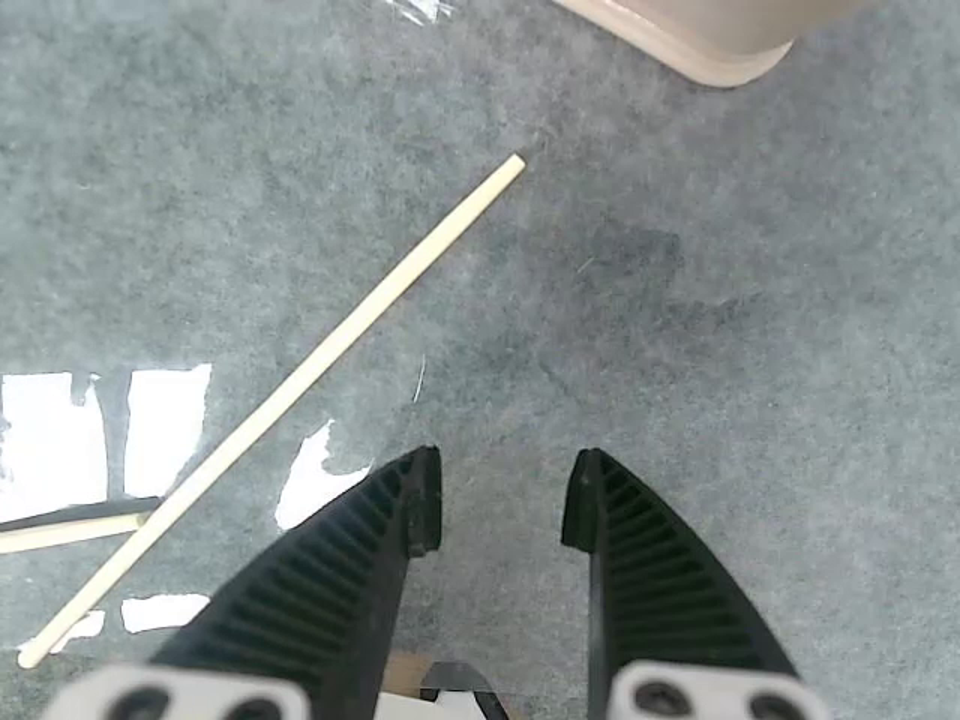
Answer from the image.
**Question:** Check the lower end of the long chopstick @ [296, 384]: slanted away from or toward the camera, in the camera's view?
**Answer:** Away

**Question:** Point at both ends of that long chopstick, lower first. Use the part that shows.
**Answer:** [20, 664] and [520, 157]

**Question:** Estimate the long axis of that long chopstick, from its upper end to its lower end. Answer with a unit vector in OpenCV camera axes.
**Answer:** x=-0.71, y=0.70, z=0.09

